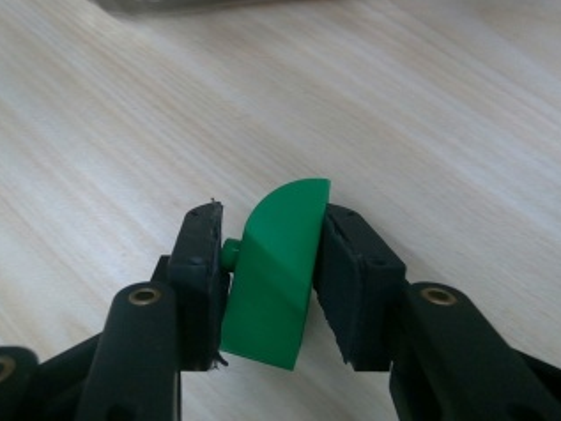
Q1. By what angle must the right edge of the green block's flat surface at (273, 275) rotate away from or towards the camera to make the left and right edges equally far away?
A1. turn it 3° towards the camera

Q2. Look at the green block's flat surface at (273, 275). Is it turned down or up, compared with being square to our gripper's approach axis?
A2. up

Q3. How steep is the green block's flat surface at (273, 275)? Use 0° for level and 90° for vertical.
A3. 8°

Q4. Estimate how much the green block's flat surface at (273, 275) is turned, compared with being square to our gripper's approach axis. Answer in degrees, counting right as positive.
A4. -3

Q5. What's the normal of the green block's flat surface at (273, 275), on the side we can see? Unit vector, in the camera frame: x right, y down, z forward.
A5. [0.07, -0.25, -0.97]

